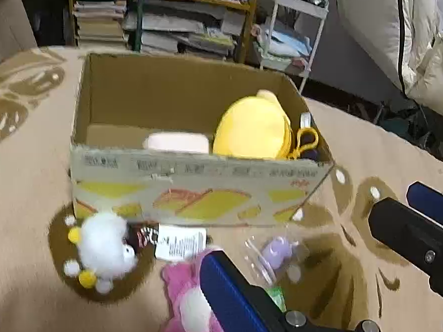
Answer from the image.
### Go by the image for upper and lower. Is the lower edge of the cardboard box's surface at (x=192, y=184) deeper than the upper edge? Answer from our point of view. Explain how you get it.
Normal (right, down, forward): (0.19, 0.78, -0.60)
Result: Yes.

